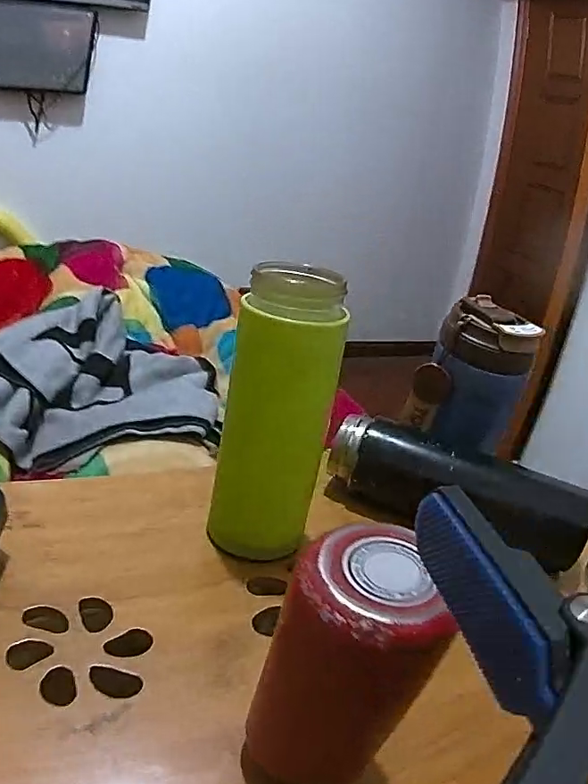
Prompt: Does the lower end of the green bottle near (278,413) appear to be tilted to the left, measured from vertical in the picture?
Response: yes

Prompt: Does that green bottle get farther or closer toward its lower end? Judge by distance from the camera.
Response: farther

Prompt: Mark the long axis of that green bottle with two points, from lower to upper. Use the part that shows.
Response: (245,560) and (307,264)

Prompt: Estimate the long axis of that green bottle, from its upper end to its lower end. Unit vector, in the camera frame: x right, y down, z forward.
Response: (-0.19, 0.91, 0.38)

